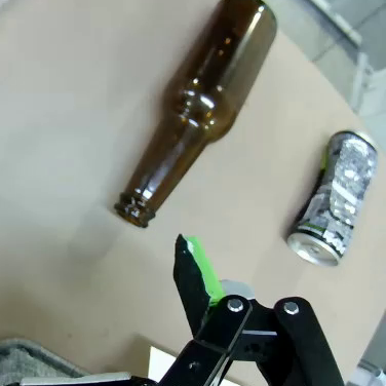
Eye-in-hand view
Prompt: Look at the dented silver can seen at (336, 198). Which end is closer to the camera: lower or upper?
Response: Lower

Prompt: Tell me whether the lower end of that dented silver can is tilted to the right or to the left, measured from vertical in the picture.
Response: Left

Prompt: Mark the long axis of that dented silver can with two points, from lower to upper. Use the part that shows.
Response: (307, 260) and (360, 134)

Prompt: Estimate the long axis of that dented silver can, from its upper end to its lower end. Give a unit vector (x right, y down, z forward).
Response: (-0.53, 0.80, -0.30)

